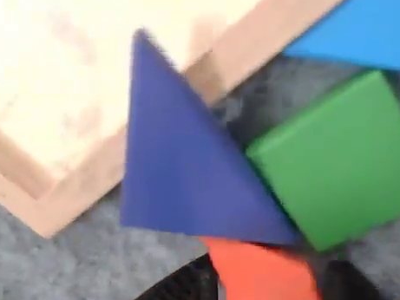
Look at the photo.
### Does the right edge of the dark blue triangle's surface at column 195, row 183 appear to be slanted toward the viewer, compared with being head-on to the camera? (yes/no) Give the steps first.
Normal (right, down, forward): (0.57, 0.21, -0.80)
Result: No

